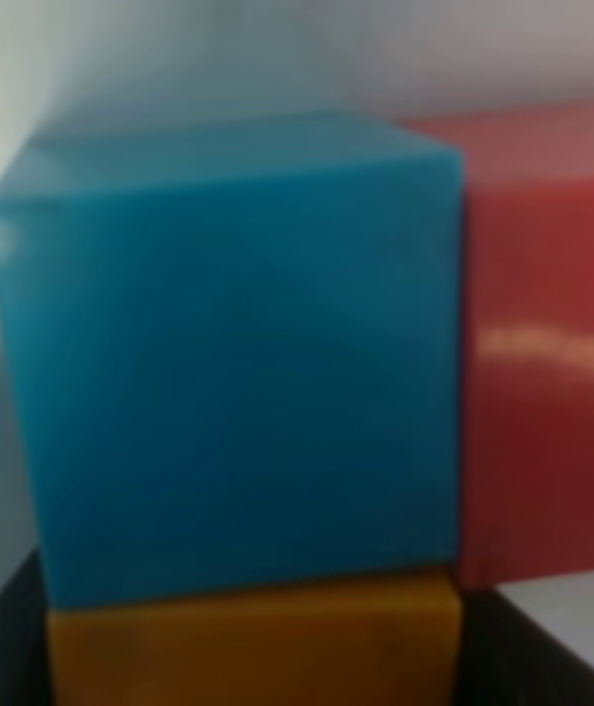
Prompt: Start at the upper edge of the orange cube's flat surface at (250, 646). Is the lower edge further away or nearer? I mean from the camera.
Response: further away

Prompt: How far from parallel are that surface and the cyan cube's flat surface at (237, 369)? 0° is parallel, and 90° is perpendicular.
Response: 3°

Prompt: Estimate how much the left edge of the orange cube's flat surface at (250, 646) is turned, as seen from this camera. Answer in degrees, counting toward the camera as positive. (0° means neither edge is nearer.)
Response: 9

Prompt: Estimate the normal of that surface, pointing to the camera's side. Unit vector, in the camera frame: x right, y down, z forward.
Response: (0.17, 0.34, -0.92)

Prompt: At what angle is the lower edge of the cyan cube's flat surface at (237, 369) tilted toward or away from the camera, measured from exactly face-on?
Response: 23° away from the camera

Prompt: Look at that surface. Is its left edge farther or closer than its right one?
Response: closer

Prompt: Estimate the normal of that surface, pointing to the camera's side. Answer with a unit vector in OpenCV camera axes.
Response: (0.20, 0.37, -0.91)

